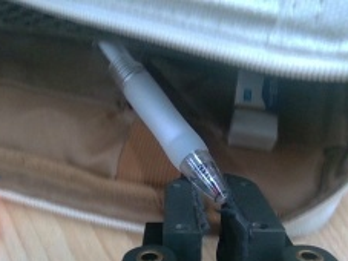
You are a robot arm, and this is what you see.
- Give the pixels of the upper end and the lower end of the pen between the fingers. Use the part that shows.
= (102, 39) and (225, 201)
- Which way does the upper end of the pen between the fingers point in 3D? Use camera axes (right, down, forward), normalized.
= x=-0.51, y=-0.66, z=0.55
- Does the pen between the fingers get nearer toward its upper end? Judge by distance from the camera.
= No
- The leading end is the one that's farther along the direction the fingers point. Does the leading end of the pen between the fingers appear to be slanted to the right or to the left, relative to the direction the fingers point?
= Left
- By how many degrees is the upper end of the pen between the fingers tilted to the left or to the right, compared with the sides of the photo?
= Left by 37 degrees
